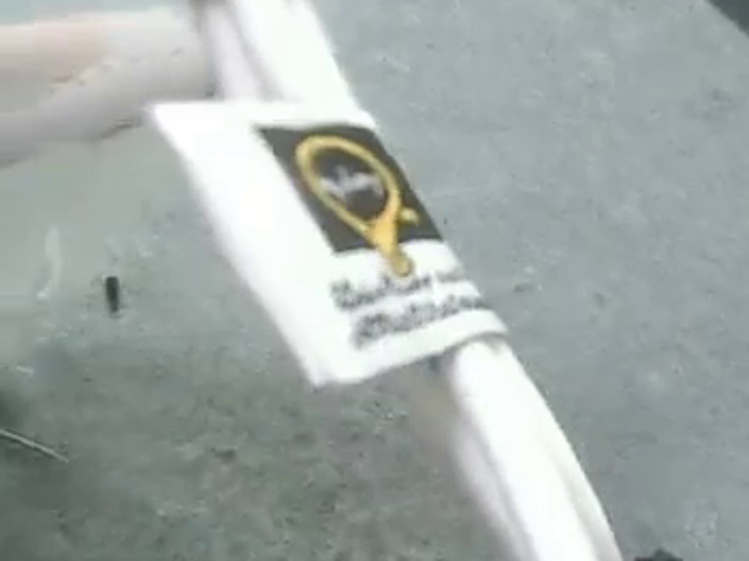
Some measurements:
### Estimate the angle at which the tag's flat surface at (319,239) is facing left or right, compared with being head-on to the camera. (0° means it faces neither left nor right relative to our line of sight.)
Right by 20°

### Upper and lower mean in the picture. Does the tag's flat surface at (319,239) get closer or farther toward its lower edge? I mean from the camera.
Closer

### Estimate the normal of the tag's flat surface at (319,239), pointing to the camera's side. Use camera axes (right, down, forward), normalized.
x=0.34, y=-0.47, z=-0.81

